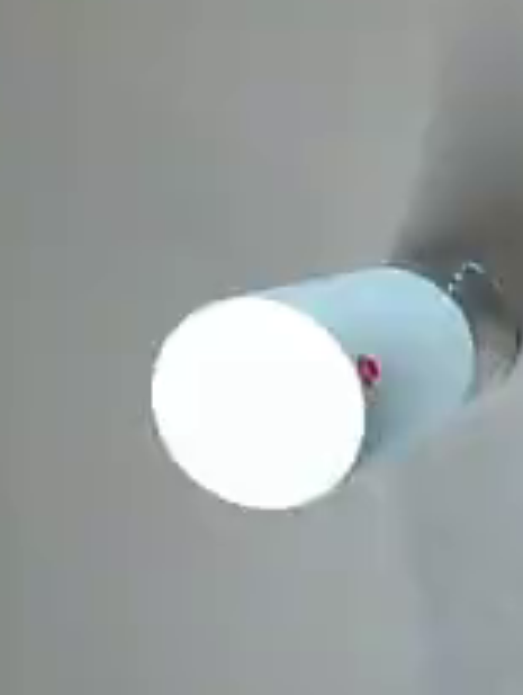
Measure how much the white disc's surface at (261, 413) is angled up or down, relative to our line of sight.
9 deg down
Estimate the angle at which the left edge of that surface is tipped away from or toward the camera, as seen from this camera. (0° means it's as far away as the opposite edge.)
21 deg away from the camera
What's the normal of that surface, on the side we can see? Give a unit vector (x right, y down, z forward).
(-0.36, 0.09, -0.93)
